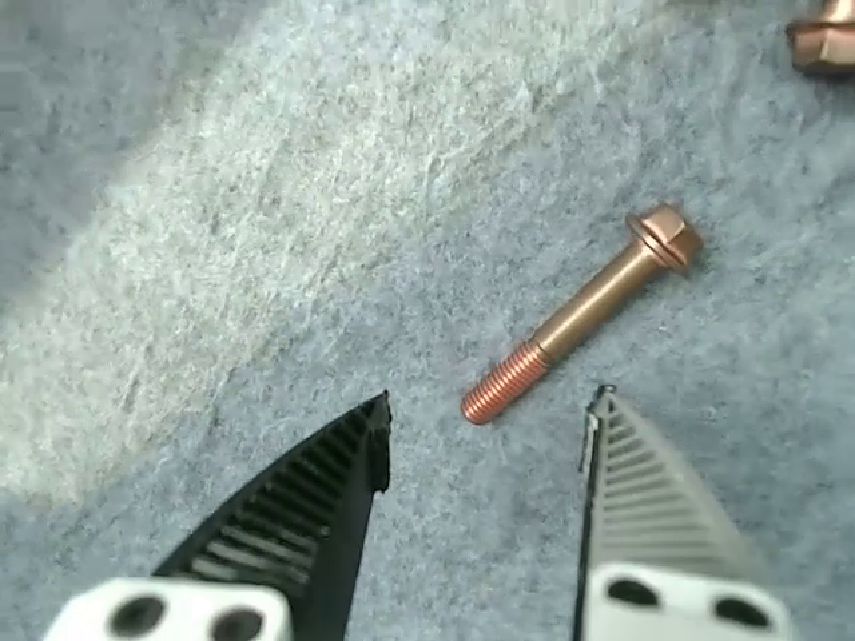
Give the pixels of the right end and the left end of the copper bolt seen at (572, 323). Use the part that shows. (686, 217) and (467, 419)
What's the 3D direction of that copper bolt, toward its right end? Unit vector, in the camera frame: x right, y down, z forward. x=0.64, y=-0.68, z=-0.35
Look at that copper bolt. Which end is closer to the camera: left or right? the right end
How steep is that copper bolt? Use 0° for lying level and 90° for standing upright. 3°
